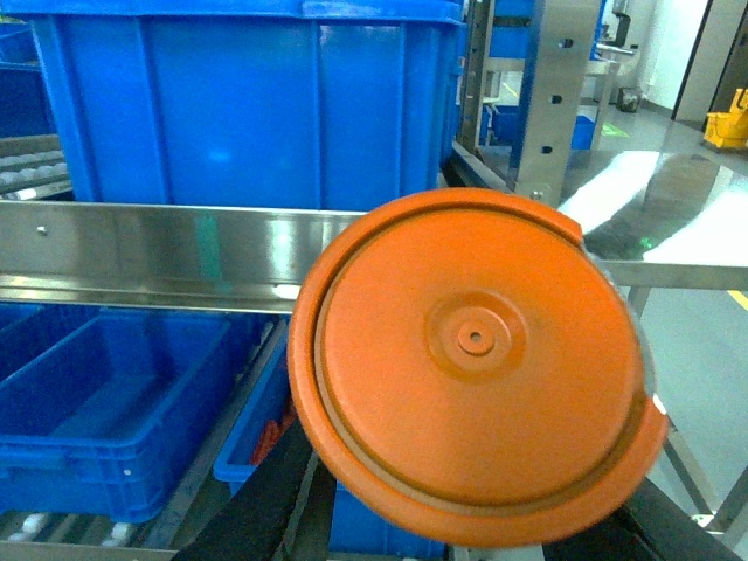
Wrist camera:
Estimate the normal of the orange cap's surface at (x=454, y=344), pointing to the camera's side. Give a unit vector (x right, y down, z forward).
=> (-0.01, -0.13, -0.99)
